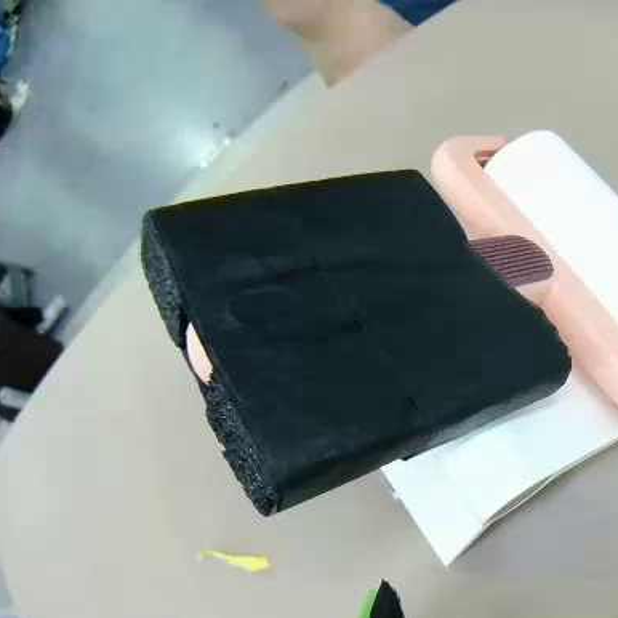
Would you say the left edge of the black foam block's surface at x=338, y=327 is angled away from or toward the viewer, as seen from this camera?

Toward.

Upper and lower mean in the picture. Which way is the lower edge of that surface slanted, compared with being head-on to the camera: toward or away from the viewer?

Toward.

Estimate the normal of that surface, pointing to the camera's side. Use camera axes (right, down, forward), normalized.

x=0.21, y=-0.66, z=-0.72

